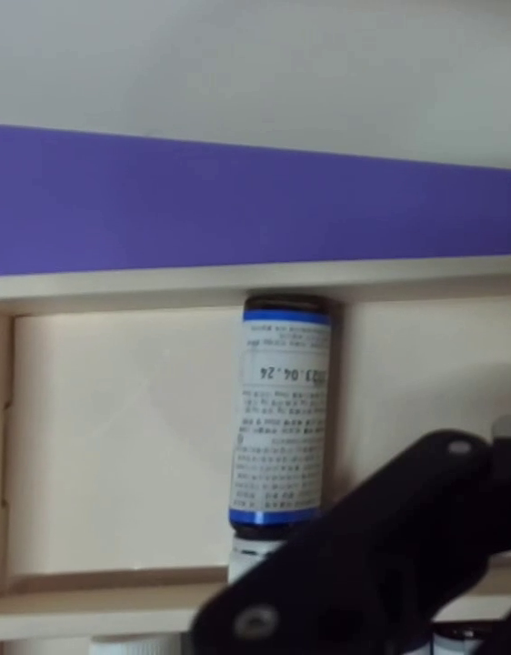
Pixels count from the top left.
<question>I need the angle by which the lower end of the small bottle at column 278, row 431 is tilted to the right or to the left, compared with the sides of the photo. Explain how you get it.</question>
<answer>Ends: lower column 264, row 579; upper column 291, row 294
Result: Left by 5°</answer>
